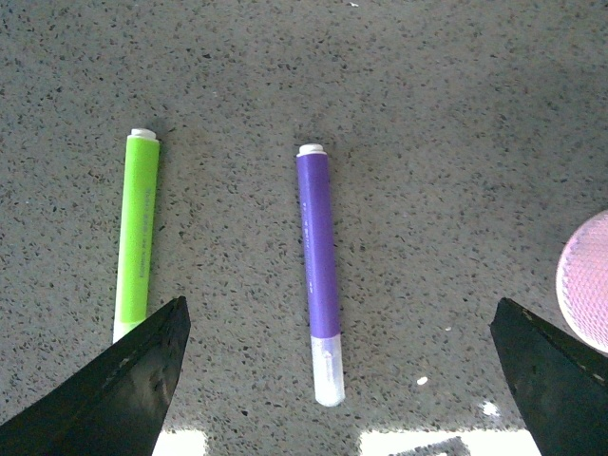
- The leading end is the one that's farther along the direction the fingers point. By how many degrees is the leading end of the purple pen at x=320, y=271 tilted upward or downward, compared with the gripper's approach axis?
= up by 60°
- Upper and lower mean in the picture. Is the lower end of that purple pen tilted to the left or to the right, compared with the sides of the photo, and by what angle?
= right by 5°
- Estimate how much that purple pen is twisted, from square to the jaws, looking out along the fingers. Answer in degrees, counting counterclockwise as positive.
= 8
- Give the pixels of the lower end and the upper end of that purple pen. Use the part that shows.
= x=333, y=406 and x=308, y=144
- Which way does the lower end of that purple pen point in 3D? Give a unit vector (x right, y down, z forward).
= [0.09, 1.00, 0.00]
